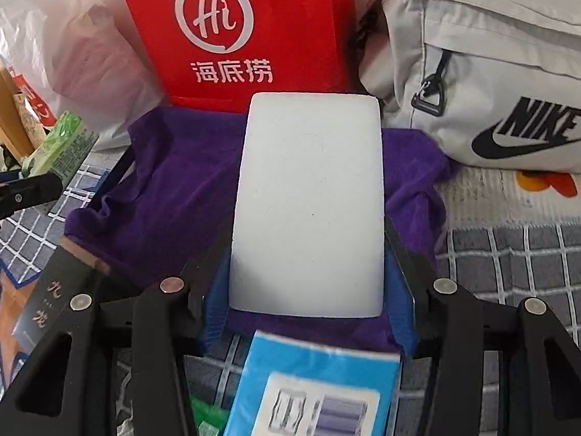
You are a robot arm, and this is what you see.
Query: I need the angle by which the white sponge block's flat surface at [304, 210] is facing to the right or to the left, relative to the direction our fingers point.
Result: 6° left
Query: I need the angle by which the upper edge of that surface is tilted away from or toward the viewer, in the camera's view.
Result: 11° away
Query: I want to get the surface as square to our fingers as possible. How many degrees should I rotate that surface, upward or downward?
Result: turn it 38° down
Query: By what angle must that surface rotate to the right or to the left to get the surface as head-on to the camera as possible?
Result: turn it 5° right
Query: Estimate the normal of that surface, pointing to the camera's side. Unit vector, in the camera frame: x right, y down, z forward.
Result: [-0.13, -0.18, -0.98]
